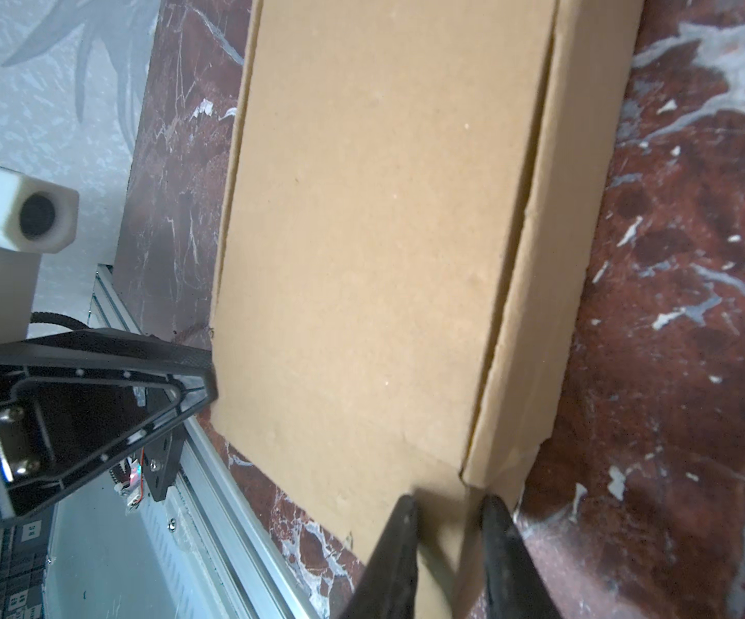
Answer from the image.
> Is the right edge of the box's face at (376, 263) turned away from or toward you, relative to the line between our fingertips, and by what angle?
toward by 36 degrees
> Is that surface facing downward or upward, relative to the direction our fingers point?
up
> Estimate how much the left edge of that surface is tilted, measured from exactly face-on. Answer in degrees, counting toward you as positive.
-47
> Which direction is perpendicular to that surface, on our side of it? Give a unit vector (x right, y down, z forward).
x=-0.73, y=-0.03, z=-0.68
